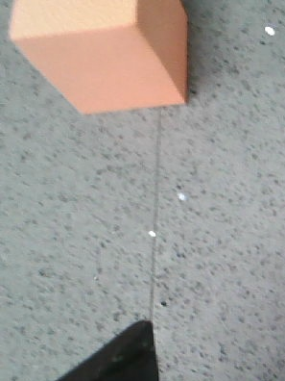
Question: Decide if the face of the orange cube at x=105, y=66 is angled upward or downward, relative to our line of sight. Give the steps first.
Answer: Normal (right, down, forward): (-0.05, 0.91, -0.41)
Result: Down

